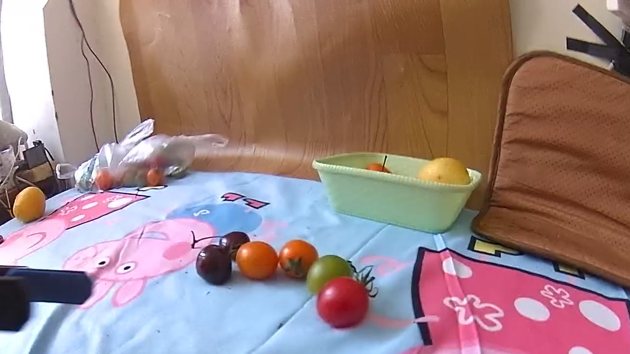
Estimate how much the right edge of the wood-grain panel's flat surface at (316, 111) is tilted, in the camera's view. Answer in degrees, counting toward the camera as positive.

30

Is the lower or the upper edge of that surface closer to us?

upper

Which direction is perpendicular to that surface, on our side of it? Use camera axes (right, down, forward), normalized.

(-0.50, 0.29, -0.81)

